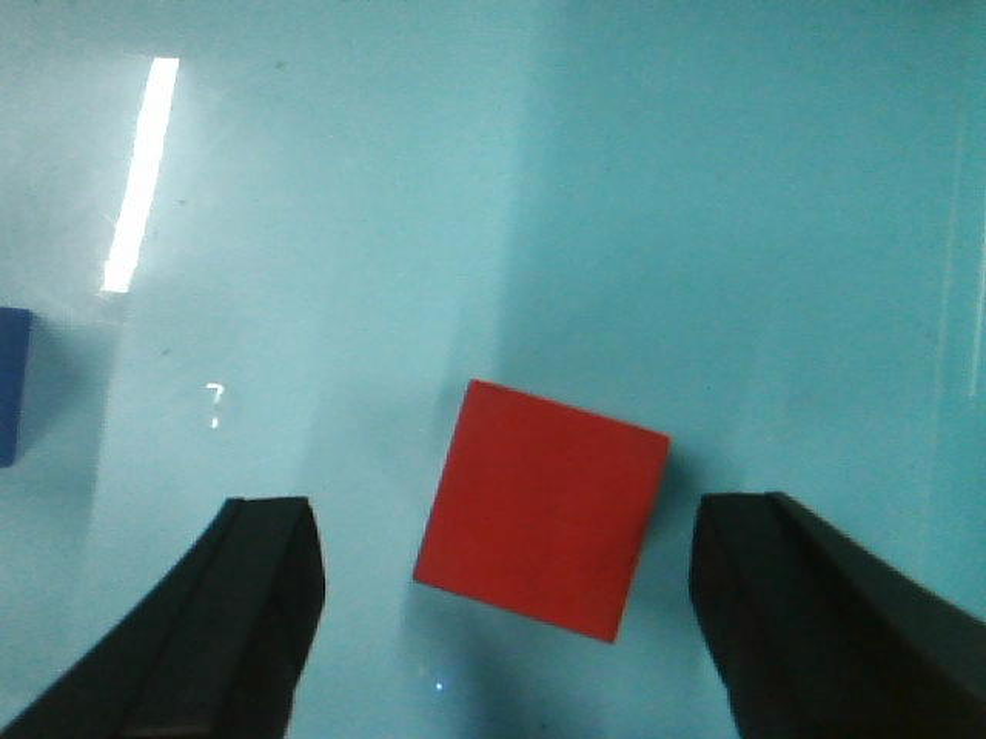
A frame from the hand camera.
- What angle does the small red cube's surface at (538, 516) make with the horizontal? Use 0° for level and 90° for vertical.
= 3°
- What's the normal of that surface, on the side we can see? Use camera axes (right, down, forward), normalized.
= (-0.08, -0.04, -1.00)
